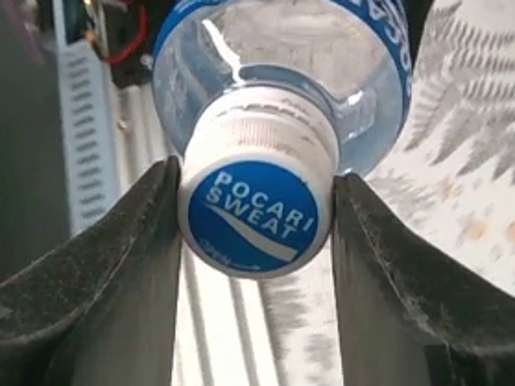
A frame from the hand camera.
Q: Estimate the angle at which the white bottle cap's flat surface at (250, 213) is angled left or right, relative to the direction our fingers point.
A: 5 deg left
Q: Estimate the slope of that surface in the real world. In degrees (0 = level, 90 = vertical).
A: 46 deg
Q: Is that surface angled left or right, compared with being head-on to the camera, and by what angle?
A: 7 deg left
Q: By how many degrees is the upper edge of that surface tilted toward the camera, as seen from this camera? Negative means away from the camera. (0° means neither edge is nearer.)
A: 30
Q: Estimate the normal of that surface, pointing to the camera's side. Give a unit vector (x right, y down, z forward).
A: [-0.10, 0.48, -0.87]
